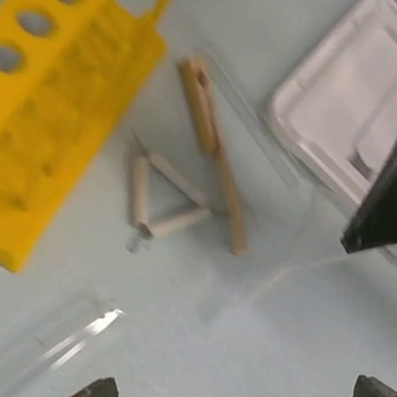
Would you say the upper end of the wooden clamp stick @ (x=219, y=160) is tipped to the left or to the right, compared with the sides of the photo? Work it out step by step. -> Ends: upper (x=188, y=58); lower (x=247, y=252)
Result: Left.
